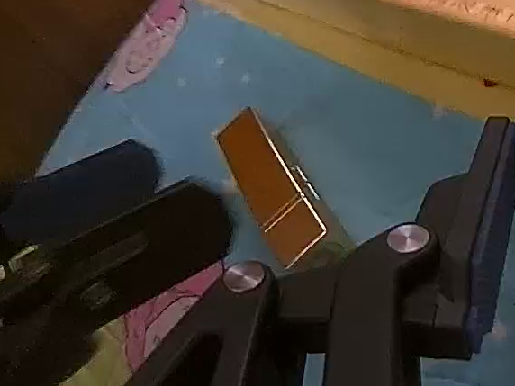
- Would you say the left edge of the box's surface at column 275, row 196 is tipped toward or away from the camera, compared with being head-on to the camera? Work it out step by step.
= Normal (right, down, forward): x=-0.61, y=-0.36, z=-0.70
Result: away from the camera
